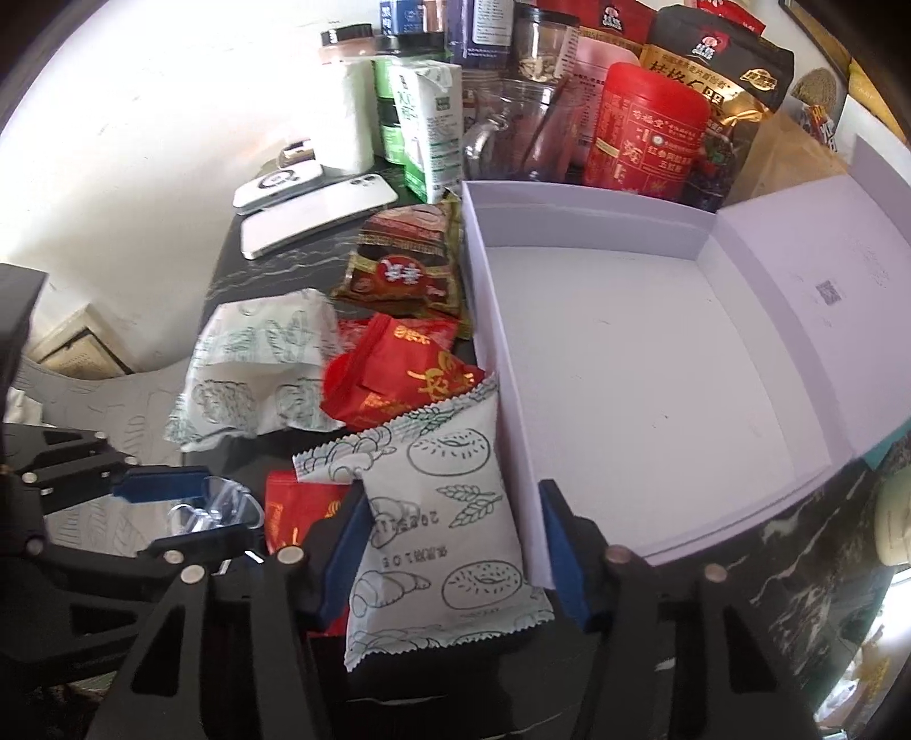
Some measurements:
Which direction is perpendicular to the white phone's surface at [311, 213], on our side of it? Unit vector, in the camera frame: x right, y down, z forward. [0.02, -0.51, -0.86]
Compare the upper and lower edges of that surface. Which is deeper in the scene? Upper
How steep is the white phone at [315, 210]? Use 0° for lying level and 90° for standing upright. 0°
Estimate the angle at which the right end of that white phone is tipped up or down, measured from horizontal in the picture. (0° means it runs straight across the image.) Up by 21°
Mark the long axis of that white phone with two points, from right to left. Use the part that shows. [394, 184] and [238, 244]
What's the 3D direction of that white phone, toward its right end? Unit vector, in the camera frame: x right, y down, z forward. [0.88, -0.40, 0.26]
